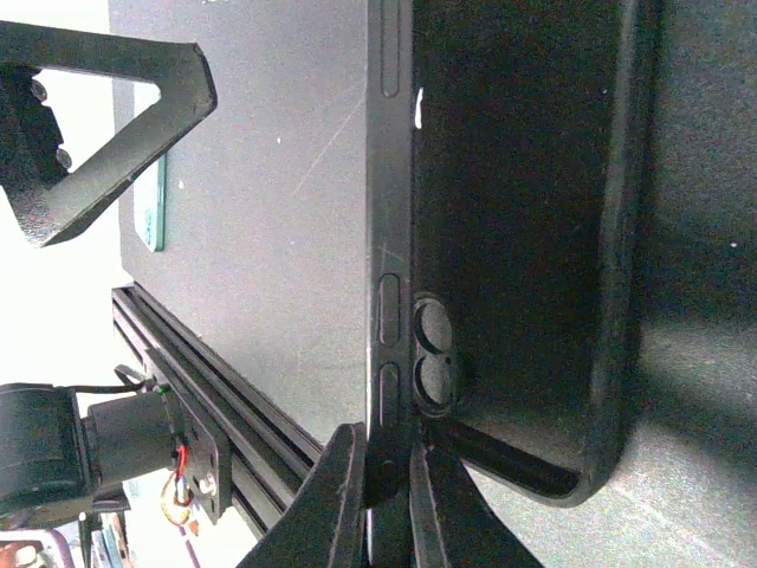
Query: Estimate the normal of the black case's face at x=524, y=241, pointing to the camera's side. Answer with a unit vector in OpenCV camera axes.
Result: x=-0.78, y=0.08, z=-0.62
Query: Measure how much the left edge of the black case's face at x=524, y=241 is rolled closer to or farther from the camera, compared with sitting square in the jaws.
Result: 51° farther
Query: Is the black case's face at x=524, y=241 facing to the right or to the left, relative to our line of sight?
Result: left
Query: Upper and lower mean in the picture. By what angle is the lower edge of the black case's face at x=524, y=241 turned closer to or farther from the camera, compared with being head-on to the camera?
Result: 1° farther
